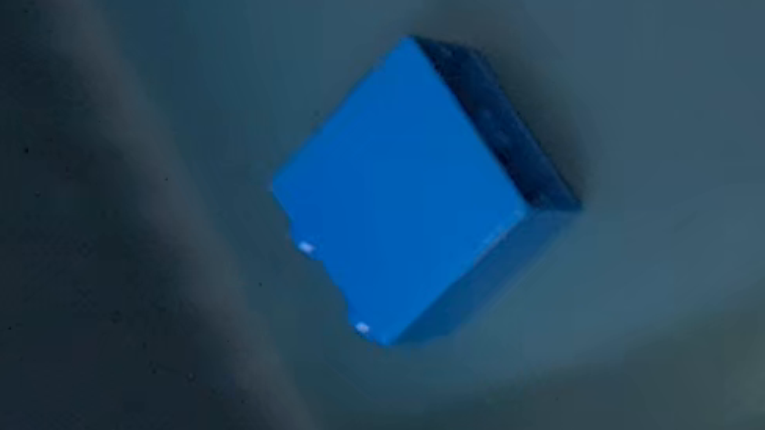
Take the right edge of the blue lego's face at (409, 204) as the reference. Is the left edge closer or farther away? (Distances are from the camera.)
Farther away.
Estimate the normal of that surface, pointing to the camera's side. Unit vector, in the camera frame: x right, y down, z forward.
x=-0.64, y=0.04, z=-0.77
